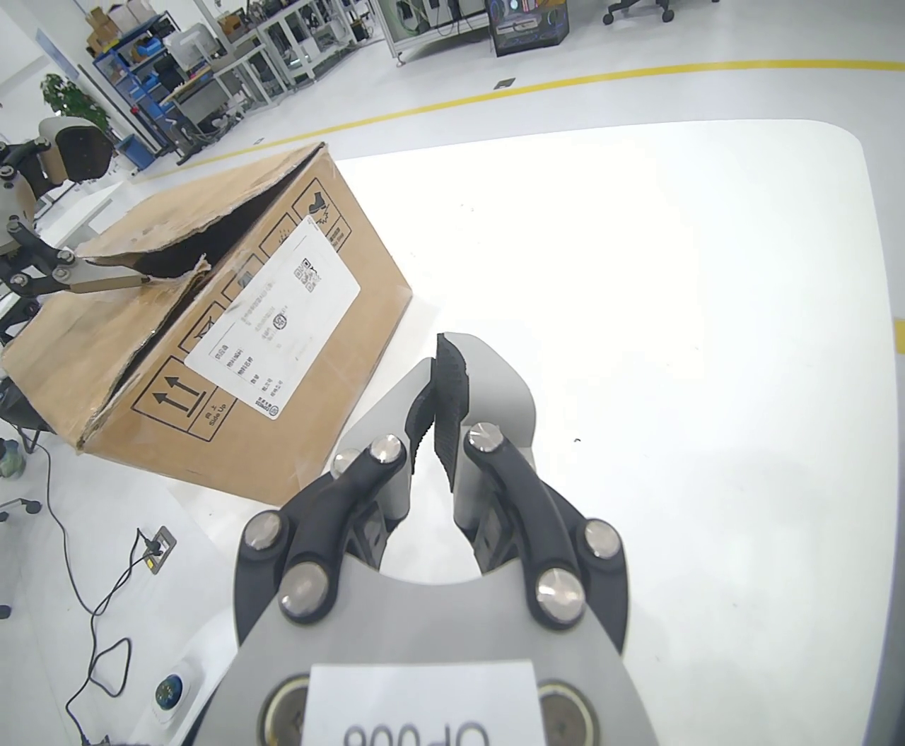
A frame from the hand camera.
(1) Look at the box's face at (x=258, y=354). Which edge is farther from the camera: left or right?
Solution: Right
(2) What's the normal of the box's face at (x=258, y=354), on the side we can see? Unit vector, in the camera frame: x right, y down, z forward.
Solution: (0.87, 0.17, -0.47)
